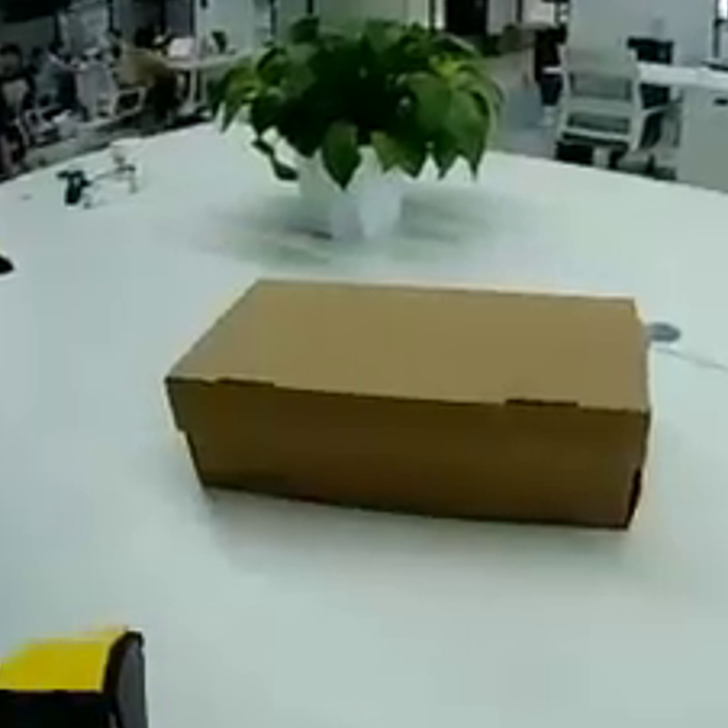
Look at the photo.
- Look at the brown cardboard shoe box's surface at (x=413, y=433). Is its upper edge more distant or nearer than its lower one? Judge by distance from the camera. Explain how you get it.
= Normal (right, down, forward): [-0.28, 0.51, -0.82]
Result: nearer
